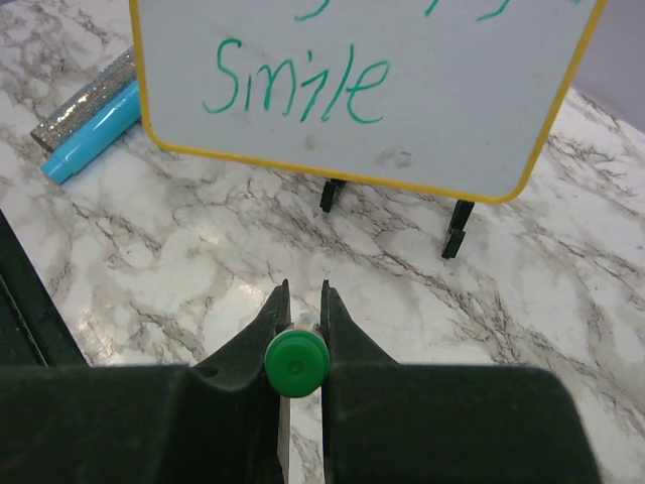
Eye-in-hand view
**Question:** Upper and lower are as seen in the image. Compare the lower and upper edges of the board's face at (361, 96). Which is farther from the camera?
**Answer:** the lower edge

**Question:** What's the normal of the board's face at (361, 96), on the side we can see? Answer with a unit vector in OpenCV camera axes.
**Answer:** [-0.10, 0.53, -0.84]

